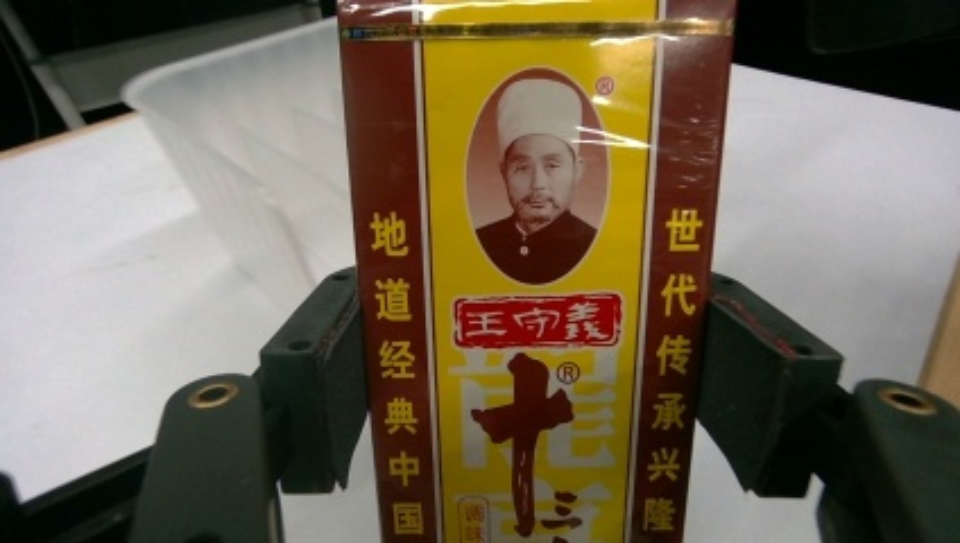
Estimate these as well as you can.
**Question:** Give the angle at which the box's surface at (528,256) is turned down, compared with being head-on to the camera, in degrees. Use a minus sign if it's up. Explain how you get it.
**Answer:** Normal (right, down, forward): (0.00, 0.25, -0.97)
Result: 13

